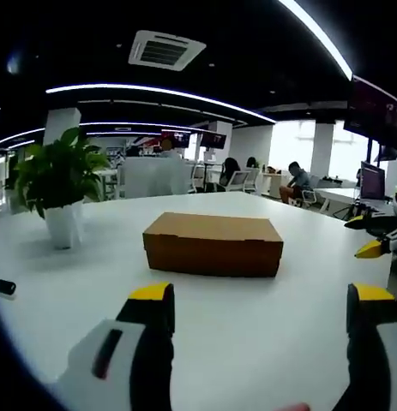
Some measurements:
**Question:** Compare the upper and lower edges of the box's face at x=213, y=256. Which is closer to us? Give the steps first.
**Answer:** Normal (right, down, forward): x=-0.16, y=0.24, z=-0.96
Result: upper

